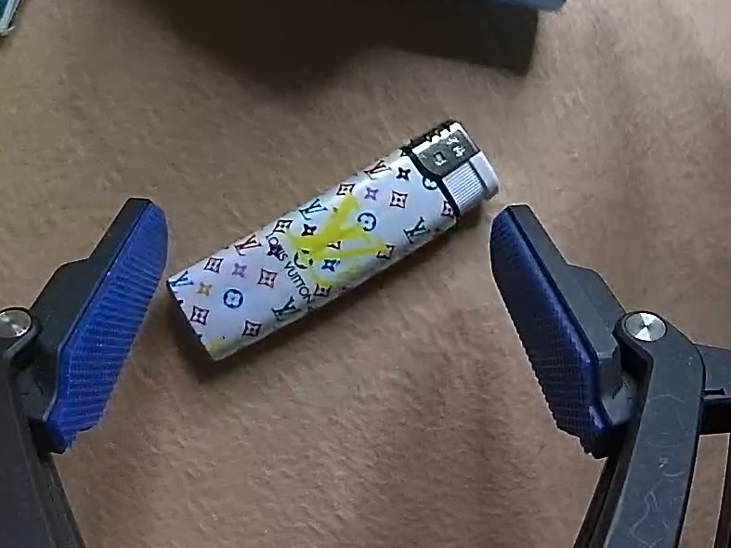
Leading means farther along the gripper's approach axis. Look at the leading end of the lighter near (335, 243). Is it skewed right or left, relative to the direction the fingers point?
right
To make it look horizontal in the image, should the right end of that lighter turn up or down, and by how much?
turn it down by 30 degrees
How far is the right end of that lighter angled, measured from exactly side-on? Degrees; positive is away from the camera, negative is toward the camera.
8
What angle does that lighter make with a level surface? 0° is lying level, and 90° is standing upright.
1 degree
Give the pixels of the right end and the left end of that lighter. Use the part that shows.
(483, 152) and (183, 325)
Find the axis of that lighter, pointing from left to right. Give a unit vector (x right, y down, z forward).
x=0.84, y=-0.52, z=0.14
